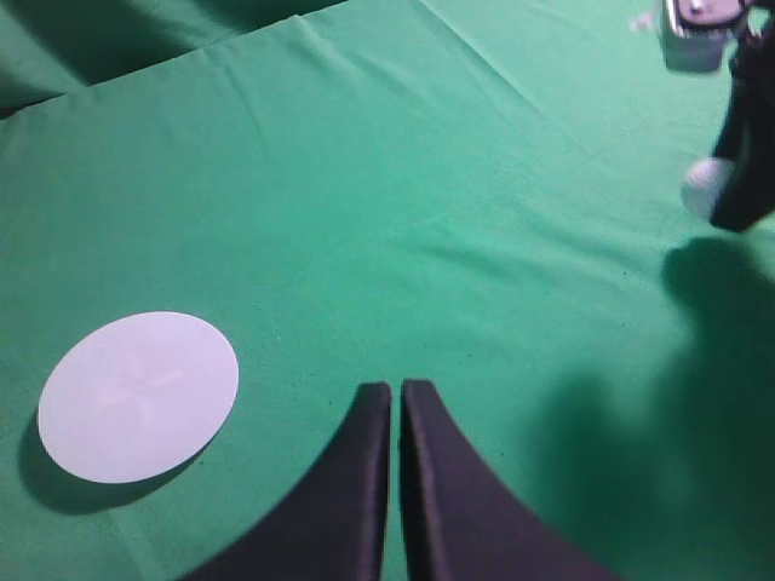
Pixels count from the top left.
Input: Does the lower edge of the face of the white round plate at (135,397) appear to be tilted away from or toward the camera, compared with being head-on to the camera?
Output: toward the camera
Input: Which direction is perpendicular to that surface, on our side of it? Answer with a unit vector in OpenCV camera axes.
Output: x=-0.03, y=-0.61, z=-0.79
